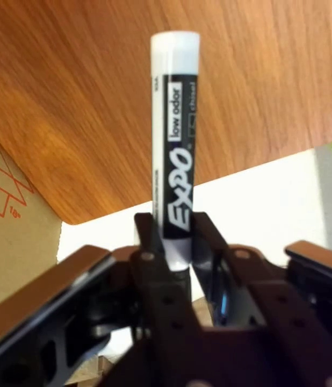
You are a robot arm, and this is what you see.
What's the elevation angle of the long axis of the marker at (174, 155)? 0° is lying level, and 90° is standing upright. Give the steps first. Ends: upper (172, 31); lower (176, 272)
Axis, lower to upper (right, down, forward): x=-0.02, y=-0.97, z=-0.24
Up: x=0.08, y=0.68, z=-0.73
Result: 29 degrees
